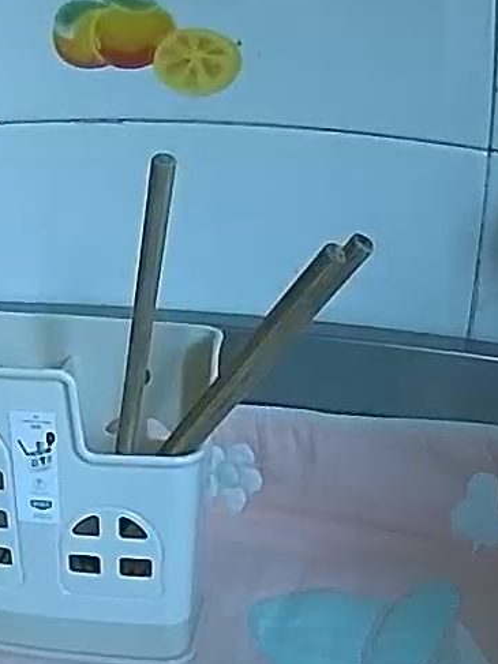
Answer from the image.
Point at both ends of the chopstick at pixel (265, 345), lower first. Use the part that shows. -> (168, 460) and (362, 232)
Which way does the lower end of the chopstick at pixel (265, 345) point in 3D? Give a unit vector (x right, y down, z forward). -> [-0.50, 0.62, 0.60]
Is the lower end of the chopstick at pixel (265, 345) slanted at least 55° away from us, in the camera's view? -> no
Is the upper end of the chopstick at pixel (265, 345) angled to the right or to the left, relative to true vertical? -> to the right
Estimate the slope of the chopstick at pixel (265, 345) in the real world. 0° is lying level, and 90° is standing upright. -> 54°
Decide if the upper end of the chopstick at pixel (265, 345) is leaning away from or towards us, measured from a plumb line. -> towards us
